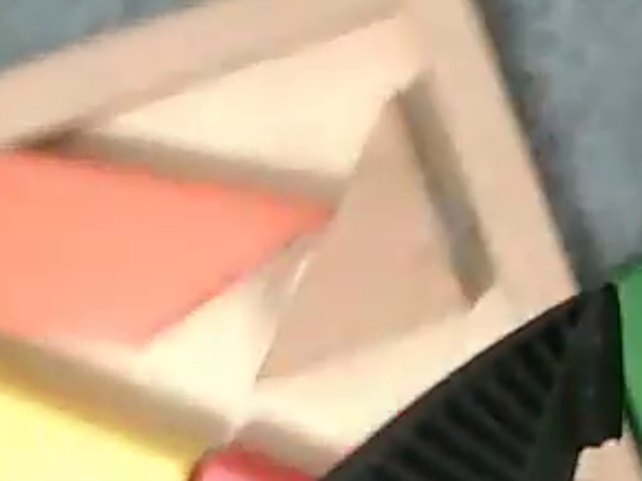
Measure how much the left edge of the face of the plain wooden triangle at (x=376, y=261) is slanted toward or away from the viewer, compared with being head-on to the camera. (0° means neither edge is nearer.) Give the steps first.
Normal (right, down, forward): [-0.28, 0.10, -0.96]
Result: 13° away from the viewer.
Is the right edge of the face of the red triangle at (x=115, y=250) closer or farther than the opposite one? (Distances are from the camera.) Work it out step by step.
Normal (right, down, forward): [-0.27, 0.10, -0.96]
Result: Closer.
